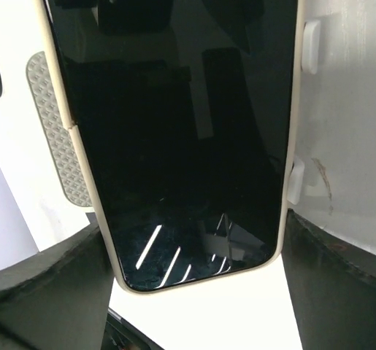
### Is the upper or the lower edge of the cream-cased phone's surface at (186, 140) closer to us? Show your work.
Normal (right, down, forward): [0.15, 0.44, -0.89]
Result: upper

